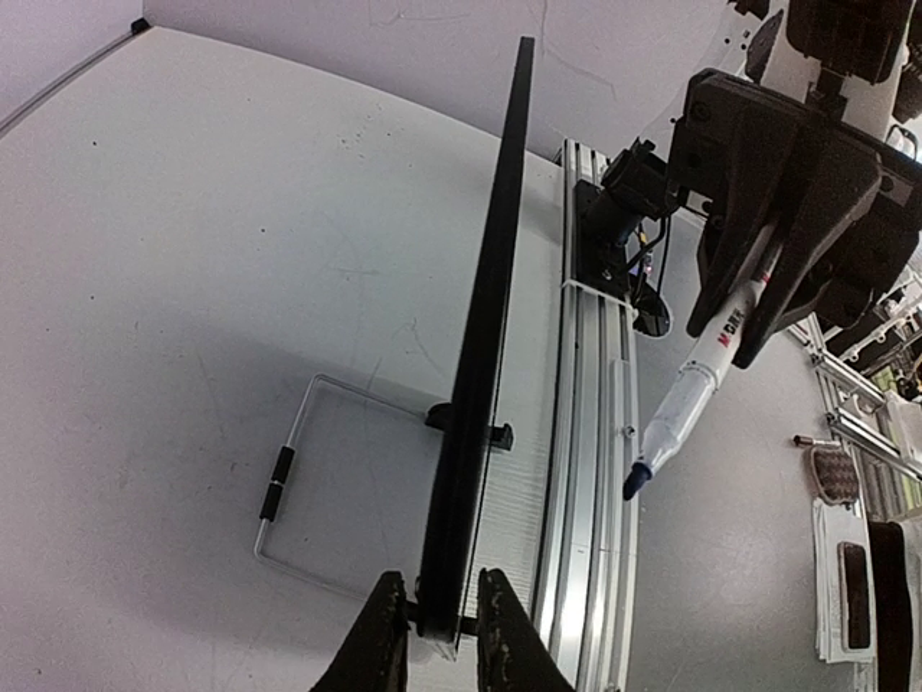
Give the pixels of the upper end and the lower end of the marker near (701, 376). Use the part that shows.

(767, 247) and (623, 498)

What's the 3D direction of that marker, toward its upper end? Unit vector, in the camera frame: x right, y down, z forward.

(0.66, -0.61, 0.44)

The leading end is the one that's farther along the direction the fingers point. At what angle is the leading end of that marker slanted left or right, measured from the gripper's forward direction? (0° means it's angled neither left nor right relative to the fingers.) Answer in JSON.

{"direction": "right", "degrees": 46}

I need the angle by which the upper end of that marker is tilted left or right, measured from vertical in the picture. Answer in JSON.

{"direction": "right", "degrees": 30}

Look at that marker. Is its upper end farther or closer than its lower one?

Farther.

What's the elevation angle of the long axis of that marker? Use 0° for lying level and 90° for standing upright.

11 deg.

